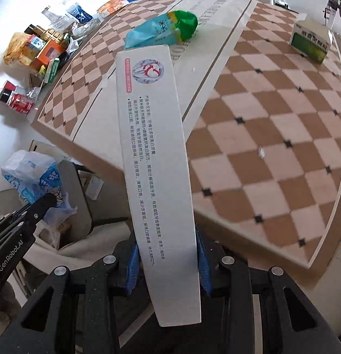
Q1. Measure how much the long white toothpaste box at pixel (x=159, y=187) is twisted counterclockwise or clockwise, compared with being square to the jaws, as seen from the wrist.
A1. CCW by 9 degrees

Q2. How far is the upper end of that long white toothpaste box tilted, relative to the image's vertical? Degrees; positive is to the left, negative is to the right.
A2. 9

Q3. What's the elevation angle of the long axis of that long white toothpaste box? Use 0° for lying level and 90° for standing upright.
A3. 11 degrees

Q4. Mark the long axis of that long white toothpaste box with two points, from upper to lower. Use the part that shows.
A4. (x=139, y=47) and (x=183, y=325)

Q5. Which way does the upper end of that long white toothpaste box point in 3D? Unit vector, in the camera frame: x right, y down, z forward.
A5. x=-0.15, y=-0.99, z=0.00

